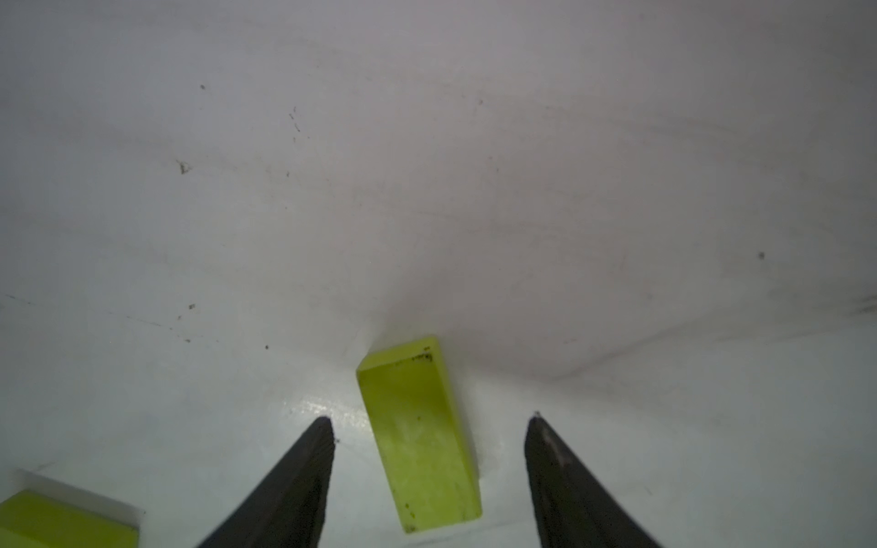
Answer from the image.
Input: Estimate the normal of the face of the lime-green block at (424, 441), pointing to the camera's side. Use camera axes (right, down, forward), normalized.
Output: (-0.07, 0.15, -0.99)
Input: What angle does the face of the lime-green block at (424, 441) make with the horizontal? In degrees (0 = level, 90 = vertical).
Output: 2 deg
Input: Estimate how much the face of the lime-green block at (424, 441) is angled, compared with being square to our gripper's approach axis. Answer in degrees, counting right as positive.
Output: -7
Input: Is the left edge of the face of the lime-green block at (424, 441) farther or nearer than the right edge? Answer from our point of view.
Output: farther
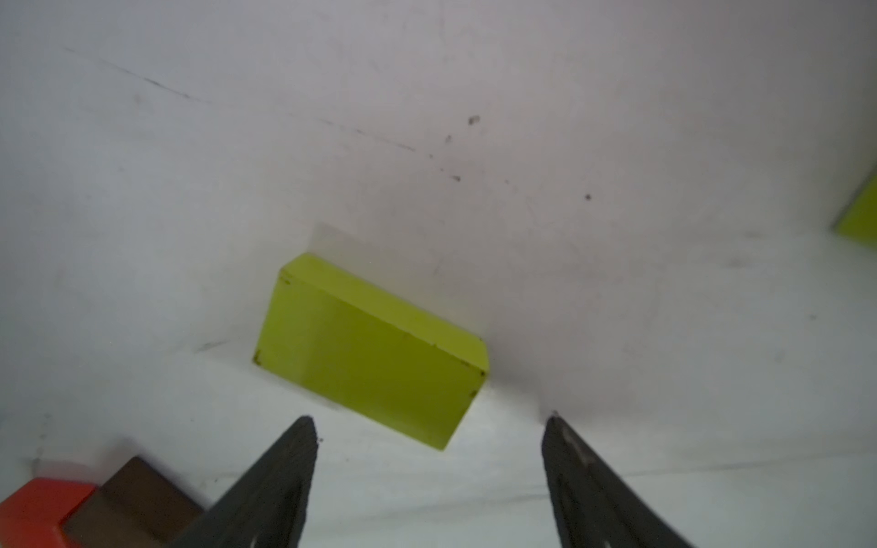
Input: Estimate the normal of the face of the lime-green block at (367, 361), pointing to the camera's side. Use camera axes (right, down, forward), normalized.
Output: (-0.04, 0.31, -0.95)
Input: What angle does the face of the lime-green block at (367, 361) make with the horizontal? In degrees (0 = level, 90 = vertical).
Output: 2 deg
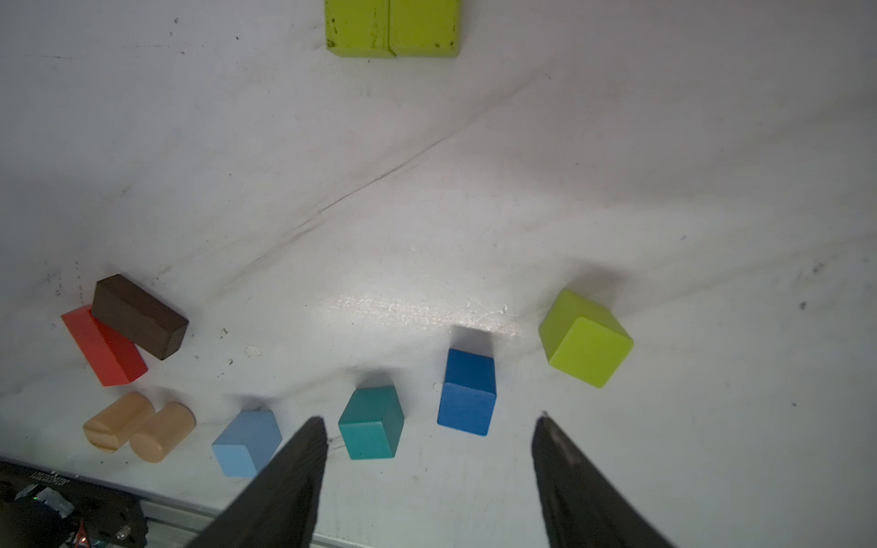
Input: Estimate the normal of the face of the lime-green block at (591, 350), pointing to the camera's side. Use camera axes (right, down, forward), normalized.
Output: (-0.15, 0.35, -0.92)
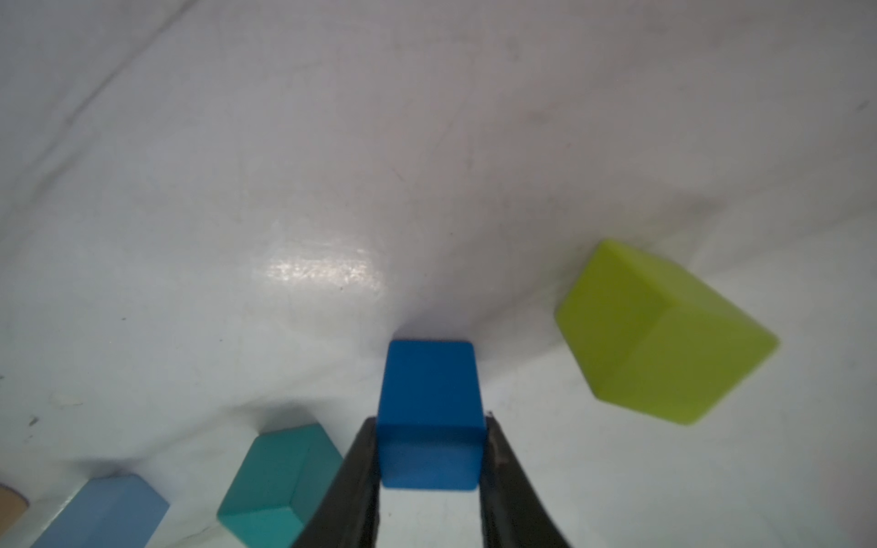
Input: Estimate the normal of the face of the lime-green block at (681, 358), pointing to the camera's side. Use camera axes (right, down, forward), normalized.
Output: (-0.02, 0.49, -0.87)
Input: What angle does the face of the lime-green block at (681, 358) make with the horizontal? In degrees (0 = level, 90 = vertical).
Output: 1 deg
